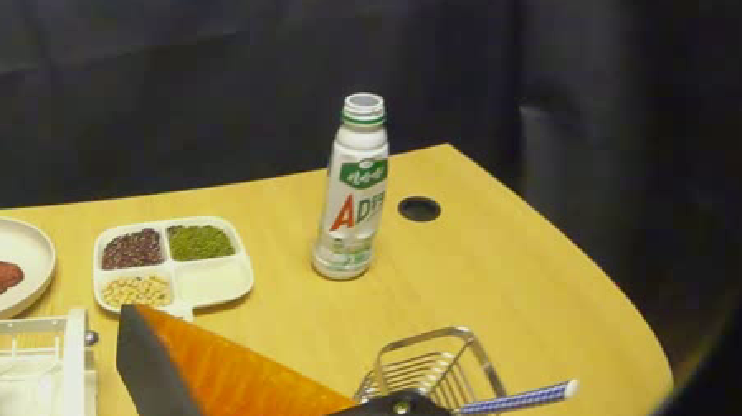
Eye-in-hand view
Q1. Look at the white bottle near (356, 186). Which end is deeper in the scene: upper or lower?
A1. the lower end

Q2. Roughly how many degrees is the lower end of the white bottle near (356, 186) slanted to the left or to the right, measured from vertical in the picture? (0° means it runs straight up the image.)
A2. 8 deg to the left

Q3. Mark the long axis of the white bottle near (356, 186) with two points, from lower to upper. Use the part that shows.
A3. (339, 278) and (364, 93)

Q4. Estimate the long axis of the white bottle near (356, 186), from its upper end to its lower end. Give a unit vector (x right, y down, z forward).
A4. [-0.12, 0.90, 0.43]

